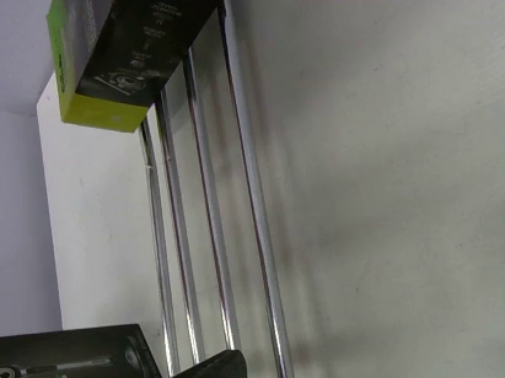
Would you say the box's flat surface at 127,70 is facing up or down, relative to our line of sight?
down
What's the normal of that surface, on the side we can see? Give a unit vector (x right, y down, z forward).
x=0.14, y=0.90, z=-0.40
